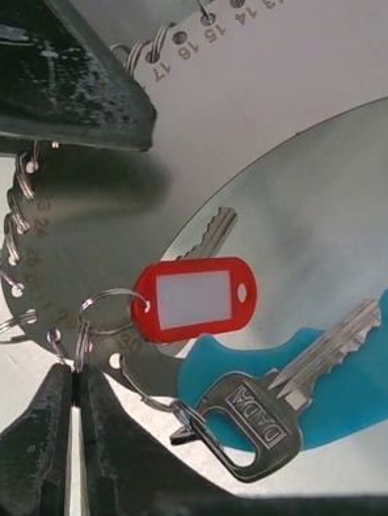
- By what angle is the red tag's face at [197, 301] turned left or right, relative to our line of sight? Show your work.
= Normal (right, down, forward): [0.31, -0.04, -0.95]
Result: 18 deg right.
